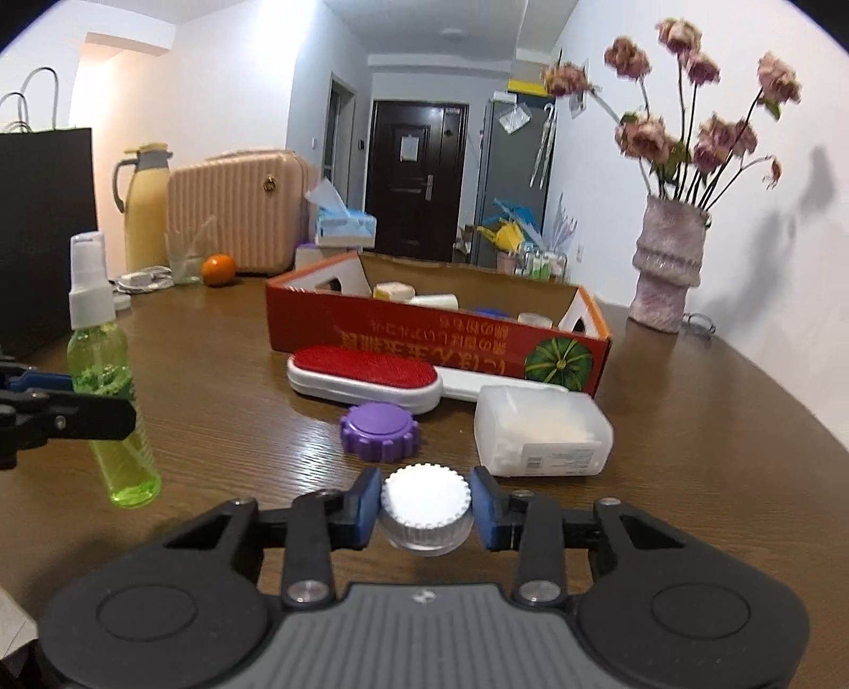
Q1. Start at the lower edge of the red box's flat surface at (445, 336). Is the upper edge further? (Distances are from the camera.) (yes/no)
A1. No

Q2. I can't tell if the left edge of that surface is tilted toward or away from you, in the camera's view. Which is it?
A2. Away from me

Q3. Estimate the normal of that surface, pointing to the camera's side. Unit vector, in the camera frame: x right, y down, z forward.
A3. x=-0.25, y=0.35, z=-0.90

